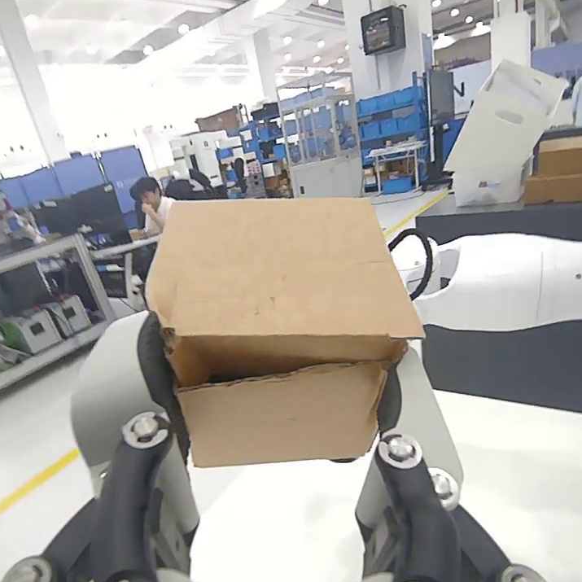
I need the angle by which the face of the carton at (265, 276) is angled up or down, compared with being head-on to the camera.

51 degrees up

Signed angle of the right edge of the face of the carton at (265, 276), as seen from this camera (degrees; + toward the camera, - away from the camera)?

-1

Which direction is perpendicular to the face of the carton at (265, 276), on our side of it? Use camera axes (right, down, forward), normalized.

(0.05, -0.75, -0.66)

